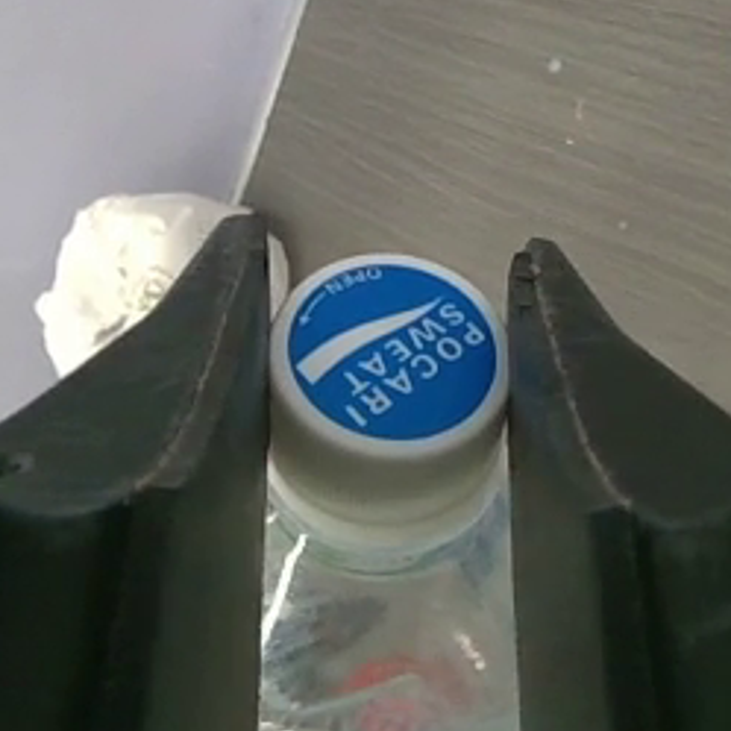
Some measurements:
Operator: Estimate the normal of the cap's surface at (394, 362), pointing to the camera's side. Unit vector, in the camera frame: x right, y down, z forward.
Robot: (0.05, -0.56, -0.82)
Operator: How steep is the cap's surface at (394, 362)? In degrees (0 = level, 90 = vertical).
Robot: 56 degrees.
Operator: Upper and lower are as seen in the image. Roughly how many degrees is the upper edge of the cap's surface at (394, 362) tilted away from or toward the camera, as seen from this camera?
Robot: 35 degrees away.
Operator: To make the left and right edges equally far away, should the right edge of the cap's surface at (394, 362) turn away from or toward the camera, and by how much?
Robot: Turn it 5 degrees toward the camera.
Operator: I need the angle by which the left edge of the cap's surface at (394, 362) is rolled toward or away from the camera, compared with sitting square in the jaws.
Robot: 4 degrees toward.
